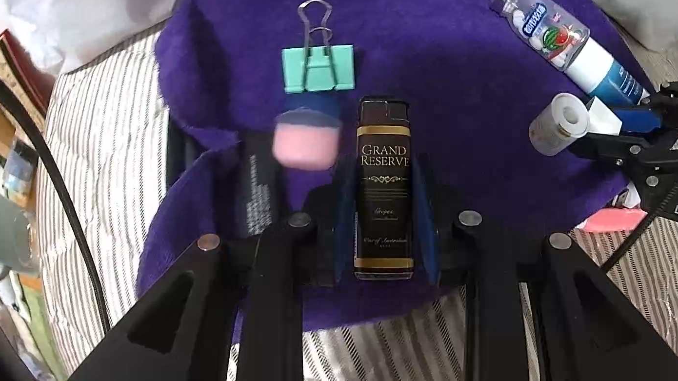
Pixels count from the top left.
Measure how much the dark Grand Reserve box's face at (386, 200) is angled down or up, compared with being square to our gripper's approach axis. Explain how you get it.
Normal (right, down, forward): [-0.11, -0.16, -0.98]
Fingers: [0.12, -0.58, 0.81]
Result: Up by 44 deg.
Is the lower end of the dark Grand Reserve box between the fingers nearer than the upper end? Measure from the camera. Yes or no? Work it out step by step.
Ends: lower (386, 280); upper (382, 97)
Axis, upper to lower (right, down, forward): [-0.03, 0.99, -0.15]
Result: Yes.
